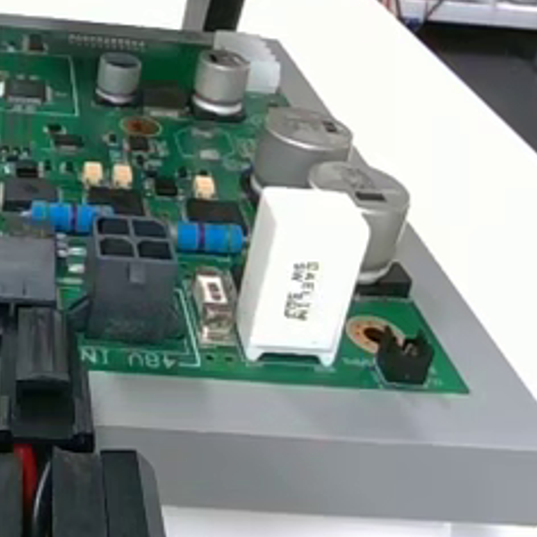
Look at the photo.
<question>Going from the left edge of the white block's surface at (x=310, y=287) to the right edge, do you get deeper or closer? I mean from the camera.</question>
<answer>deeper</answer>
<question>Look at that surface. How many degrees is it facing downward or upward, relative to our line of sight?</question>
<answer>down by 32 degrees</answer>
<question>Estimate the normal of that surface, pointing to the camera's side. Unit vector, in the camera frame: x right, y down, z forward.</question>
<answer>[0.20, 0.49, -0.85]</answer>
